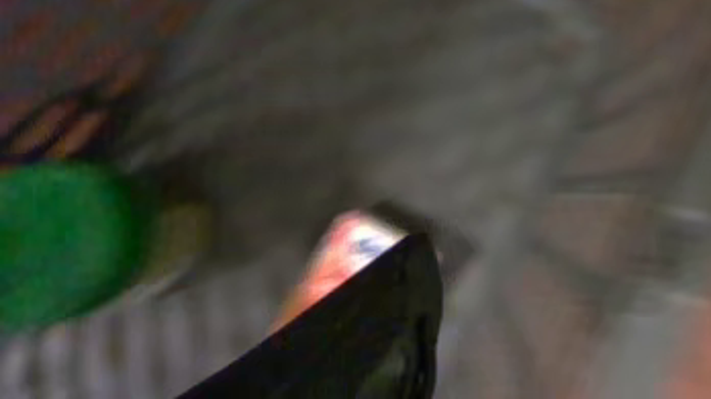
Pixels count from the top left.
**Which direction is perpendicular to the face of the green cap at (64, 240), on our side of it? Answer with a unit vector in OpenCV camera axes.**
x=-0.17, y=-0.01, z=-0.99

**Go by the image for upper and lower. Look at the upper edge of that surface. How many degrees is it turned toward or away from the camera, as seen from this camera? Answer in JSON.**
{"direction": "toward", "degrees": 1}

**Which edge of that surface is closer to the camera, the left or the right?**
right

